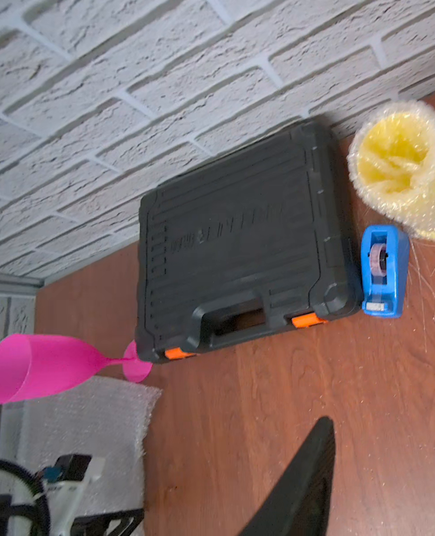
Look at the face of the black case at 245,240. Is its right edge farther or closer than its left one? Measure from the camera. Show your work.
Normal (right, down, forward): (-0.73, -0.19, -0.65)
Result: closer
